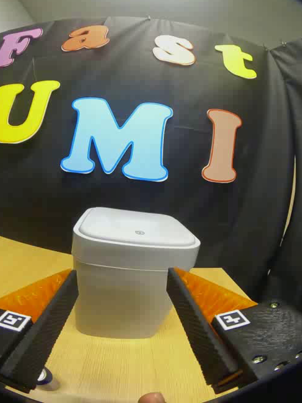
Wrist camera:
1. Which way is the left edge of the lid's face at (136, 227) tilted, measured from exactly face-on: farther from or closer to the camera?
closer to the camera
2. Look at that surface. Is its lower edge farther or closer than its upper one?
closer
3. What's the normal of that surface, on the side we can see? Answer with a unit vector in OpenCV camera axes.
(0.16, -0.97, -0.16)
